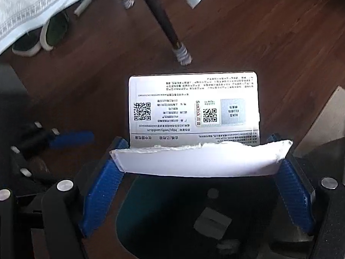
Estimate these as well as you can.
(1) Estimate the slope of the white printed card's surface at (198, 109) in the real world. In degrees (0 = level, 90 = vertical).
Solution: 21 deg
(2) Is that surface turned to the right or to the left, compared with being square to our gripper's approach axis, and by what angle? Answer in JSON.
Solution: {"direction": "left", "degrees": 2}
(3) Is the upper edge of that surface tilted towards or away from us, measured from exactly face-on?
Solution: away
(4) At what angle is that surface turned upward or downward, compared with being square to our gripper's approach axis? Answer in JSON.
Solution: {"direction": "up", "degrees": 33}
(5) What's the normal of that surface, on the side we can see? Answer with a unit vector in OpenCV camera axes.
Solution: [-0.13, -0.08, -0.99]
